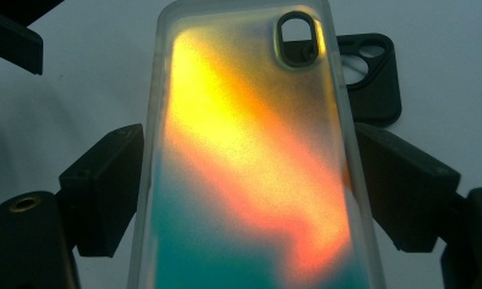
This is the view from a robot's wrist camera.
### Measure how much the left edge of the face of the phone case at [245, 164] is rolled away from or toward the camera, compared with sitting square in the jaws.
away from the camera by 5 deg

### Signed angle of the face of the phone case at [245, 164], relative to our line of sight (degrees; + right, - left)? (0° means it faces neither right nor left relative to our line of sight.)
0

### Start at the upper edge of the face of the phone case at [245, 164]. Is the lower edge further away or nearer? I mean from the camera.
nearer

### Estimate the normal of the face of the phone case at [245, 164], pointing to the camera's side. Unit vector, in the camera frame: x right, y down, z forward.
[-0.02, -0.32, -0.95]

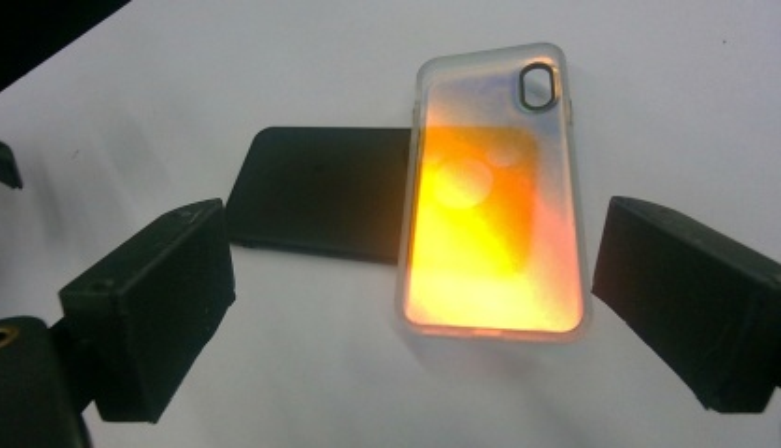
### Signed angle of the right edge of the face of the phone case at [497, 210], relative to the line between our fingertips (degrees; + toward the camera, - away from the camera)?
14

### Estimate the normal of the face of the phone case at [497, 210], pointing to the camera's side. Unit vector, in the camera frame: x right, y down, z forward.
[-0.21, -0.42, -0.88]

